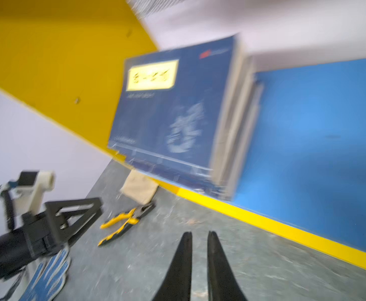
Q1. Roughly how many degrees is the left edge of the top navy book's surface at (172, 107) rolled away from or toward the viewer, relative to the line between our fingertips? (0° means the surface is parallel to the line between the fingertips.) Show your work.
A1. Normal (right, down, forward): x=-0.60, y=-0.16, z=-0.78
Line between the fingertips: x=1.00, y=0.00, z=-0.08
Result: Away from the viewer by 33°

